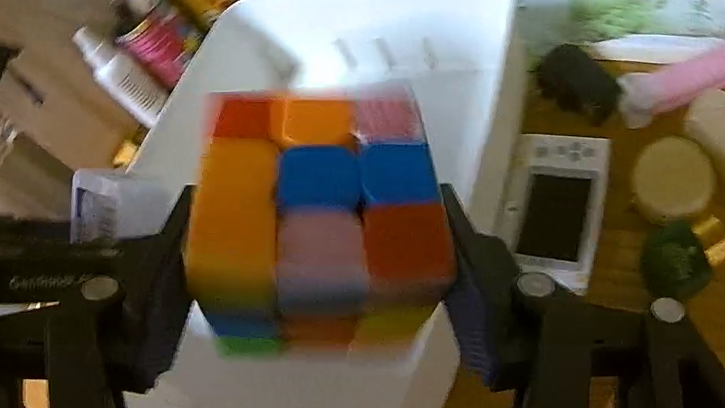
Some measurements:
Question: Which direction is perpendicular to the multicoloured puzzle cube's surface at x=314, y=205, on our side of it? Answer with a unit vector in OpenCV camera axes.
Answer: x=0.06, y=-0.54, z=-0.84

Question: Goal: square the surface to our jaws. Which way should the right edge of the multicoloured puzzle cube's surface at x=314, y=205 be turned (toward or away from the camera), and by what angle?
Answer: Turn it away from the camera by 1 deg.

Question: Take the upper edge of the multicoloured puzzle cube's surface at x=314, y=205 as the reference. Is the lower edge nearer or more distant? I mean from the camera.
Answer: Nearer.

